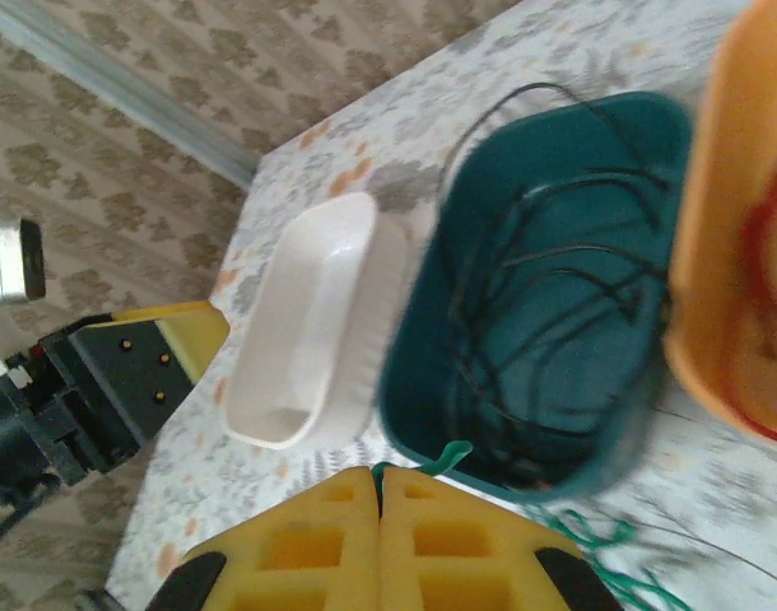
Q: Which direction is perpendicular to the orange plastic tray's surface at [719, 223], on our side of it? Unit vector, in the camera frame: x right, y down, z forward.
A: [0.57, -0.05, -0.82]
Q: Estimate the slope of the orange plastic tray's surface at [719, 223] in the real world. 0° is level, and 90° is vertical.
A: 82°
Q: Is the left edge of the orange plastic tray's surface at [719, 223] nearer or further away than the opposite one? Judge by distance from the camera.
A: nearer
